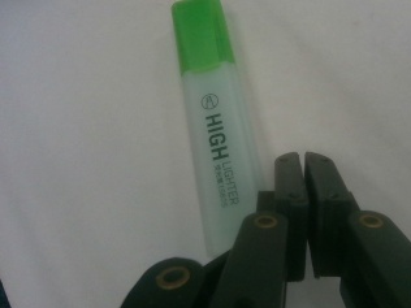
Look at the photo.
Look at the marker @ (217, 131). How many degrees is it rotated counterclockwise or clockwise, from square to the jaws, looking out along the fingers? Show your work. Ends: upper (195, 0); lower (237, 250)
Axis, lower to upper (right, down, forward): [-0.15, -0.97, 0.20]
Fingers: [0.22, -0.29, 0.93]
Result: 12° counterclockwise
